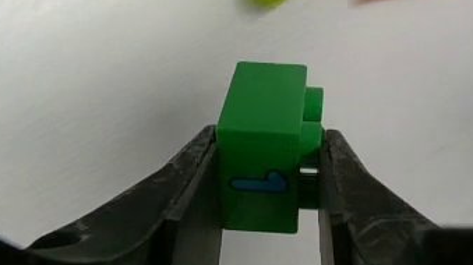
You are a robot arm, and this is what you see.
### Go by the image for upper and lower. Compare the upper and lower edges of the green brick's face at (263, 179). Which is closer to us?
The upper edge.

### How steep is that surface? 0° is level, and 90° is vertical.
32 degrees.

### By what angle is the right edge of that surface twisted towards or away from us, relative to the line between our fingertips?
Towards us by 3 degrees.

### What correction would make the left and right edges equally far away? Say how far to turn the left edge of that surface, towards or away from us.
Turn it towards us by 7 degrees.

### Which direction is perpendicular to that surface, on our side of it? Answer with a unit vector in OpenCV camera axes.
x=-0.14, y=0.60, z=-0.79

